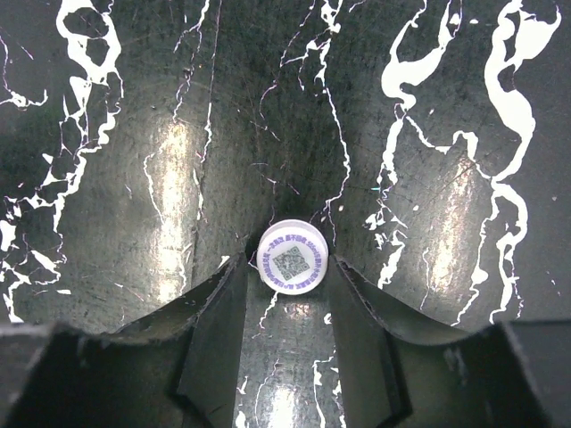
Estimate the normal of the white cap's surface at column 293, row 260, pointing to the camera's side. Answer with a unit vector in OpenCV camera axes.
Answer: [0.03, 0.25, -0.97]
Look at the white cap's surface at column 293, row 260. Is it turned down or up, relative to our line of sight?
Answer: down
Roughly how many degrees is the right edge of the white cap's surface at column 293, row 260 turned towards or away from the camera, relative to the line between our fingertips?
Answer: 2° away from the camera
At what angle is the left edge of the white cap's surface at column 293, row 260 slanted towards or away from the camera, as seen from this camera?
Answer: 3° towards the camera
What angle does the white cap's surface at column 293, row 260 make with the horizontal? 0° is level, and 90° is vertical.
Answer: 5°
